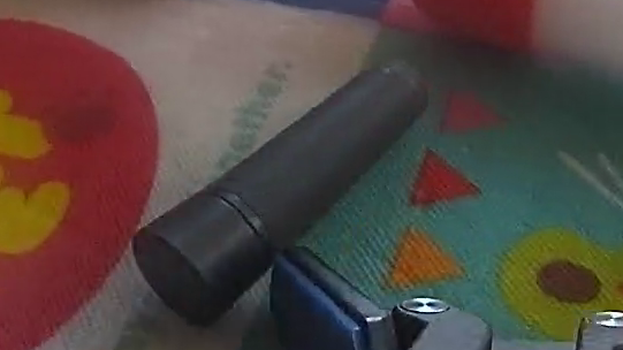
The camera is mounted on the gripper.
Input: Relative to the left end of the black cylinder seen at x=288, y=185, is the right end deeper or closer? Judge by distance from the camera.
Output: deeper
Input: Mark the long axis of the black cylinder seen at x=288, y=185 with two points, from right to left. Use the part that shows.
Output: x=413, y=68 and x=158, y=298
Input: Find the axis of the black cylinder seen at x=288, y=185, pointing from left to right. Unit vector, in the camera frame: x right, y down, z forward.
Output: (0.56, -0.51, 0.65)
